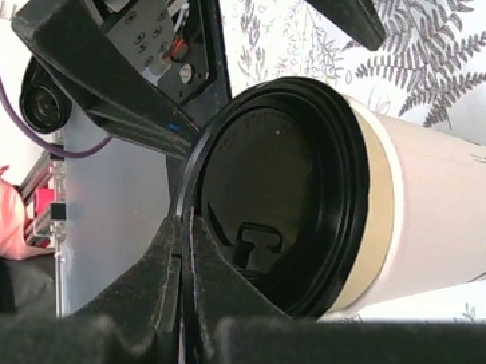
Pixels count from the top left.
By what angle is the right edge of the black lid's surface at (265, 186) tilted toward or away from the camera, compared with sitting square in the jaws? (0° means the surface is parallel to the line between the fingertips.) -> 3 degrees away from the camera.
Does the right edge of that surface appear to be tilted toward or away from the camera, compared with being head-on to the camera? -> Away from the camera.
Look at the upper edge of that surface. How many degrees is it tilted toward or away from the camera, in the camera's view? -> 1 degree away from the camera.
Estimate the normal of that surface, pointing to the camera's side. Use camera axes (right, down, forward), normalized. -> (0.14, -0.03, -0.99)
